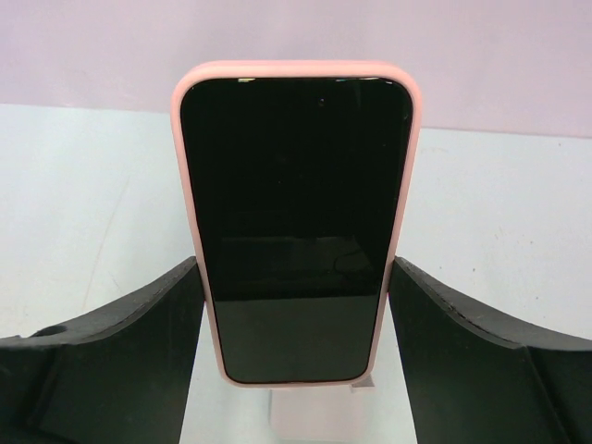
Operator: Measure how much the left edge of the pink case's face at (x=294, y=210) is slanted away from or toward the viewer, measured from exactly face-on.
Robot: 2 degrees toward
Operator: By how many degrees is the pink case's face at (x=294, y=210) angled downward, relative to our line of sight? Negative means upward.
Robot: 29
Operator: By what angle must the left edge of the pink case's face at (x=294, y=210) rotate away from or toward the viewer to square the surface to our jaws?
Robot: Turn it 3 degrees away from the viewer
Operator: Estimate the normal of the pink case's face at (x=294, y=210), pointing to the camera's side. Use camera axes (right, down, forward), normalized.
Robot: [0.04, 0.51, -0.86]
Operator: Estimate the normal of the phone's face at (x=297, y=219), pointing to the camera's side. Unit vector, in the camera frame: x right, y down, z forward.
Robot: [0.04, 0.51, -0.86]
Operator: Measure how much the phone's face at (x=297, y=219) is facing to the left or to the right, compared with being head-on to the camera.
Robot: 3 degrees right
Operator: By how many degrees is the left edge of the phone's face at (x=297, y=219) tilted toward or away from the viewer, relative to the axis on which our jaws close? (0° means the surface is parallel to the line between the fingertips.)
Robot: 3 degrees toward
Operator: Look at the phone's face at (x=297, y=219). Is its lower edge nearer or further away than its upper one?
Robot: Further away
